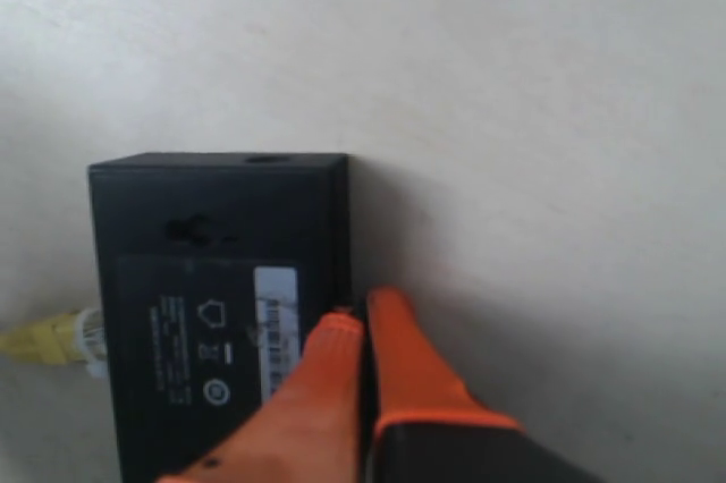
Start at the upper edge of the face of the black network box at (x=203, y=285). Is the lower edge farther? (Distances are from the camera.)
Yes
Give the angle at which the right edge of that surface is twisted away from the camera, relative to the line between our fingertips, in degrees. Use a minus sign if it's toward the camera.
-13
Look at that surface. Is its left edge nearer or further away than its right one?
Further away
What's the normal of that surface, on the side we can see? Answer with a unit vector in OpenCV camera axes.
(-0.21, 0.28, -0.94)
